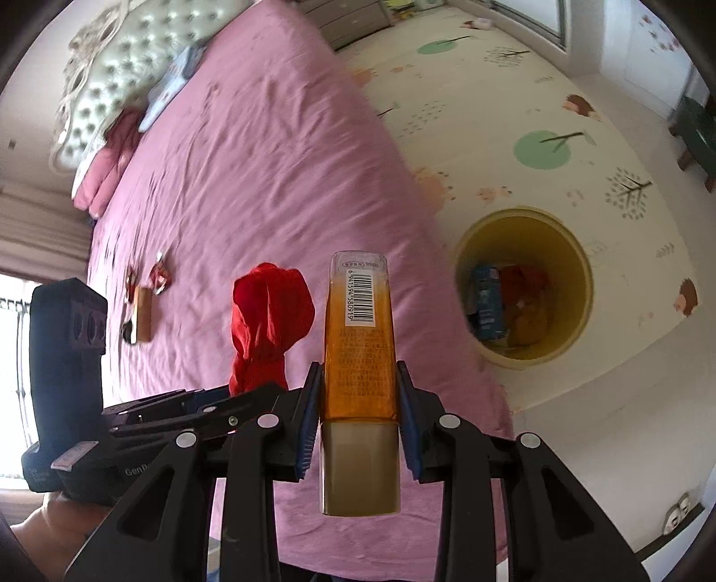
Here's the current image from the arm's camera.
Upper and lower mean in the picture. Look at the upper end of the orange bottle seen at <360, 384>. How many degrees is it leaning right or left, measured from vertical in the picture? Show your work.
Ends: upper <362, 251>; lower <358, 516>
Result: 1° right
